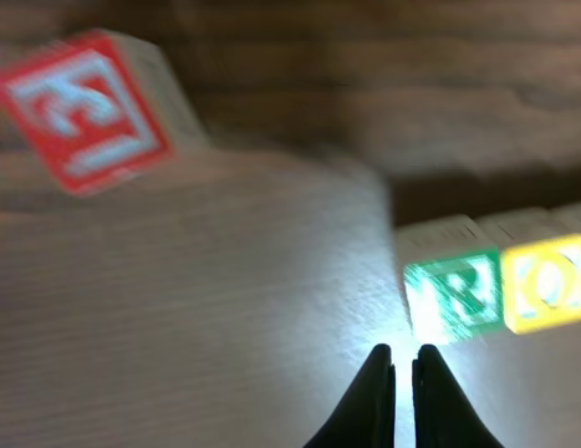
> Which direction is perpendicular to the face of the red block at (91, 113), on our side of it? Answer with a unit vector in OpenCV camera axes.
x=-0.10, y=0.32, z=-0.94
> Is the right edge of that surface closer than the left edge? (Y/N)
Y
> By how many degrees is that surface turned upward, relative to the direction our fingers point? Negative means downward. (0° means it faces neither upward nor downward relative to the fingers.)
8
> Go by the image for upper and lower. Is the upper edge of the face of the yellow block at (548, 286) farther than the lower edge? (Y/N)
N
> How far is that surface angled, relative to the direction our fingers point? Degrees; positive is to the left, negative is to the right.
-10
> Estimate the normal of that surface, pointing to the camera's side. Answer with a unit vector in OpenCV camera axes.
x=-0.09, y=0.32, z=-0.95
